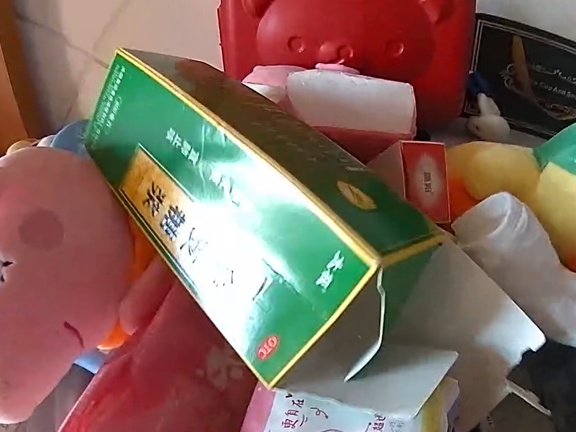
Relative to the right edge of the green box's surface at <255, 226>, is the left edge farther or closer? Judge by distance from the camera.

Farther.

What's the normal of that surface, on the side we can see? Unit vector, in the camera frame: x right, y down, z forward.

x=-0.55, y=-0.06, z=-0.83

